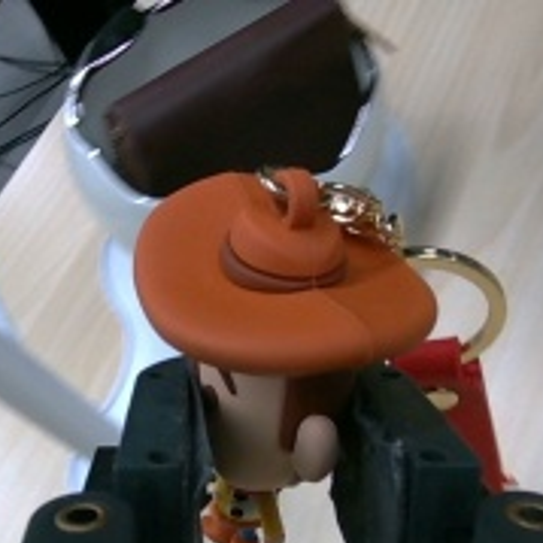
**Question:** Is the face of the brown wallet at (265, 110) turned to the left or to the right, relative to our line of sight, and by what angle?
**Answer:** 30 degrees right.

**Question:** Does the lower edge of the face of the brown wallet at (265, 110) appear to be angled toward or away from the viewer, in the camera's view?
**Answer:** Away.

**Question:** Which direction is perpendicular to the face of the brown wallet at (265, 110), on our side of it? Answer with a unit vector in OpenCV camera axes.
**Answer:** x=0.51, y=0.33, z=-0.79

